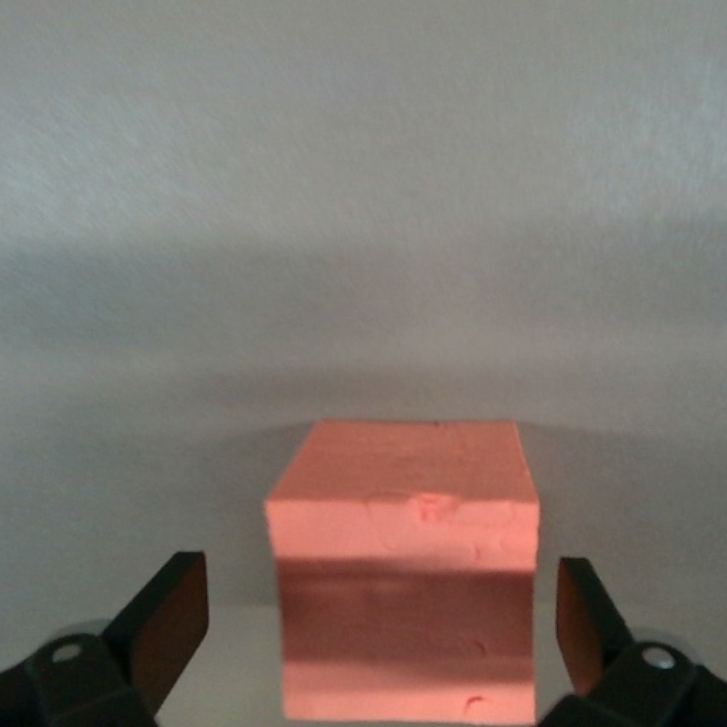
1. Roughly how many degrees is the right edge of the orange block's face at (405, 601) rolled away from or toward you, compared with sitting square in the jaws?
Toward by 3 degrees
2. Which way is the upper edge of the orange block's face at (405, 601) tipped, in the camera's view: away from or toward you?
Toward
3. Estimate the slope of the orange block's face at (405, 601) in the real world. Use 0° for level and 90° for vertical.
2 degrees
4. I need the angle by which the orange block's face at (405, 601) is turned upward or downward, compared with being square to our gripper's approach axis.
Down by 7 degrees
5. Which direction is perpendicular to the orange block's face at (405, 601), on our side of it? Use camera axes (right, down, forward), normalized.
x=-0.15, y=0.20, z=-0.97
